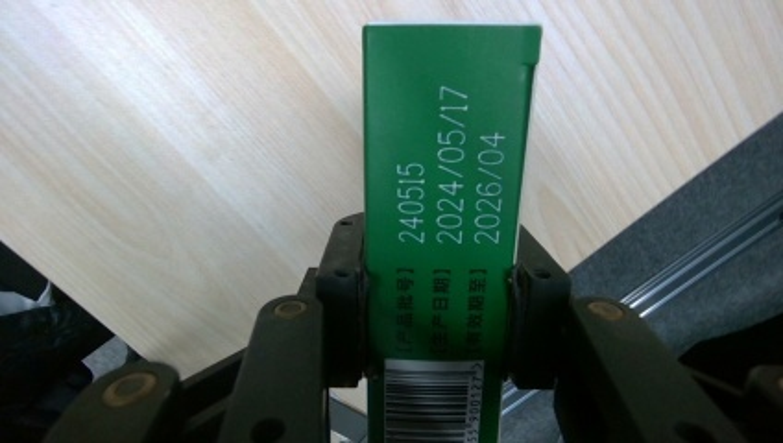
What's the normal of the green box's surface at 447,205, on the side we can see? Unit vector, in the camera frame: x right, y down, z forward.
(-0.02, 0.28, -0.96)
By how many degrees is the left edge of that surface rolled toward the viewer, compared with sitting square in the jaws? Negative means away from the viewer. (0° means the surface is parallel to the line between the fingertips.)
-2
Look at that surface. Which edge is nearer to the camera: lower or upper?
upper
